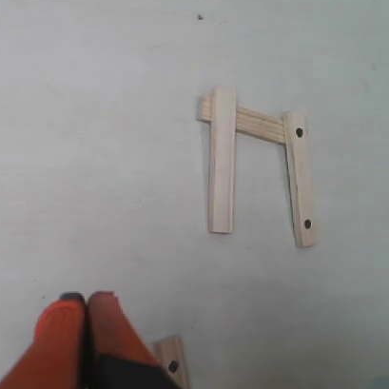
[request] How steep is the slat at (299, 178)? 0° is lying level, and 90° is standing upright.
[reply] 1 degree
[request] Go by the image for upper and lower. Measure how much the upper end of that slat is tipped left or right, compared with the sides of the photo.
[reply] 5 degrees left
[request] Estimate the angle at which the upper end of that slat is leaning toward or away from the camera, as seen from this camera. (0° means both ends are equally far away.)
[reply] 10 degrees away from the camera
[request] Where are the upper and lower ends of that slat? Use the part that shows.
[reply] (293, 110) and (306, 246)
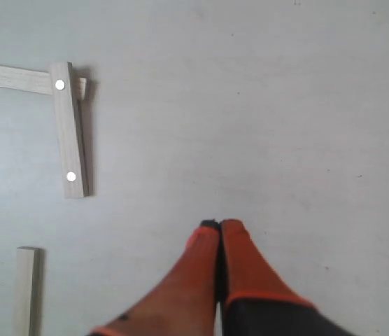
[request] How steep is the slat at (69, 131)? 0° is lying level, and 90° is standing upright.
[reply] 6 degrees
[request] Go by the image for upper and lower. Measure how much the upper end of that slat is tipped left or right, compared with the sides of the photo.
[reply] 6 degrees left
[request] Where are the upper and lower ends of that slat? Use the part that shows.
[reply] (61, 62) and (76, 198)
